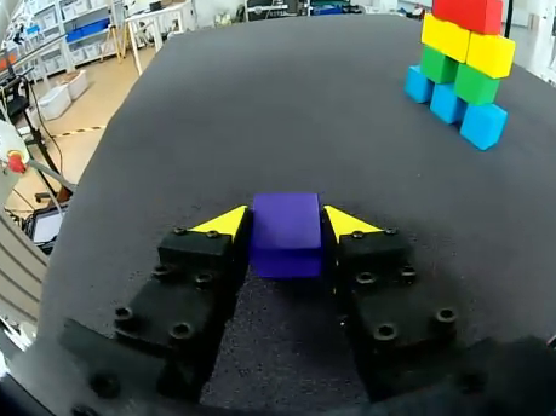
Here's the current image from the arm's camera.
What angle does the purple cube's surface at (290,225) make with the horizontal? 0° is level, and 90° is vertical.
1°
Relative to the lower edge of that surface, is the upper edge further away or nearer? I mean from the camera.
Further away
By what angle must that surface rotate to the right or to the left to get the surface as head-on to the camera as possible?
Turn it right by 2°
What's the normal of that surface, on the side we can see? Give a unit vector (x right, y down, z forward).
x=-0.06, y=-0.61, z=-0.79
